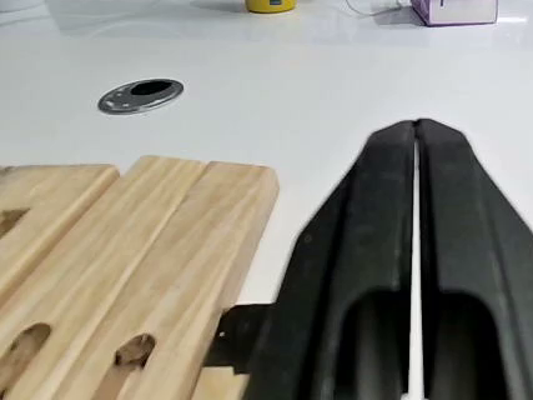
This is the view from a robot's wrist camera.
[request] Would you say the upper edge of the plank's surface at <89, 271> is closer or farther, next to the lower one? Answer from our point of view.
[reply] Farther.
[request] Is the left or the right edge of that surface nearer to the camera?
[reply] Right.
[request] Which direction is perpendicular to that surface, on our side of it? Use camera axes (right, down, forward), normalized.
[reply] (-0.14, -0.74, -0.66)
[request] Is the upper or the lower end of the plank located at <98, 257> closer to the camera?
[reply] Lower.
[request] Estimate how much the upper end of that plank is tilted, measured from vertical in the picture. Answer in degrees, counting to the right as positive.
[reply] 35
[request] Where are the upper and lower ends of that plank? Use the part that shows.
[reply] <178, 150> and <2, 398>
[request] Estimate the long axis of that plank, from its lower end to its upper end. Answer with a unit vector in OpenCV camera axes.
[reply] (0.20, -0.67, 0.71)
